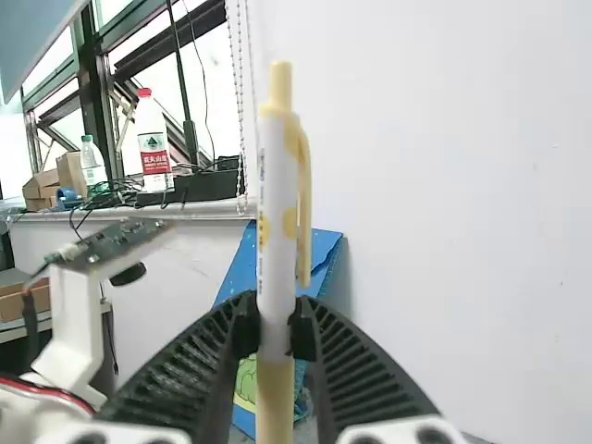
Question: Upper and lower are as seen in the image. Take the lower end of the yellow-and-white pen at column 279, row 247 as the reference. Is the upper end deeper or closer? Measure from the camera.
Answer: Closer

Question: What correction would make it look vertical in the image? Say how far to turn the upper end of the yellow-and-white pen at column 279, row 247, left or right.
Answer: Turn it 2° left

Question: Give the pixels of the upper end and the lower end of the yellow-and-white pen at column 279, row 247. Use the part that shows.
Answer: column 286, row 61 and column 273, row 443

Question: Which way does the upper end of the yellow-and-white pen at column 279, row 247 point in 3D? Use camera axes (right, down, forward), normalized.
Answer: x=0.04, y=-0.99, z=-0.12

